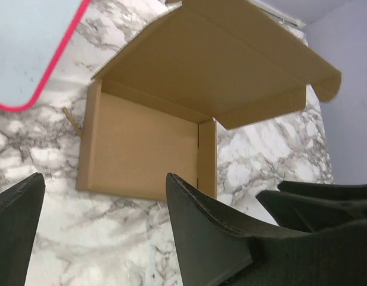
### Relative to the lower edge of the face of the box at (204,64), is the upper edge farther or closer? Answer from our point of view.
closer

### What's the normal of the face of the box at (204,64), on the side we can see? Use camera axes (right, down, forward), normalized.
[0.01, 0.95, -0.30]

